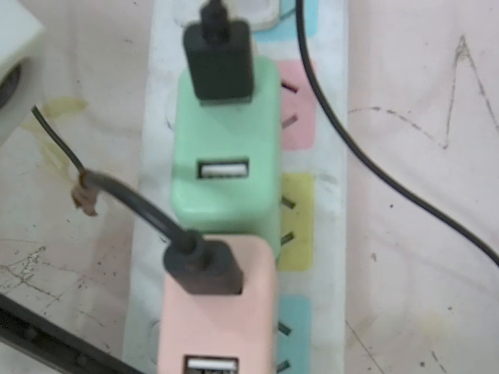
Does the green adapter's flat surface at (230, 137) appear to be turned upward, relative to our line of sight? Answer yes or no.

Yes

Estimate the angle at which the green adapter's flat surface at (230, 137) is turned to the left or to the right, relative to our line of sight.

7° to the left

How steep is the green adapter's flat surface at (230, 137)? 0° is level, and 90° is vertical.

1°

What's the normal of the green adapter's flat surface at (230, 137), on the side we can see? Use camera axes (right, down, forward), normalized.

x=-0.06, y=-0.46, z=-0.89

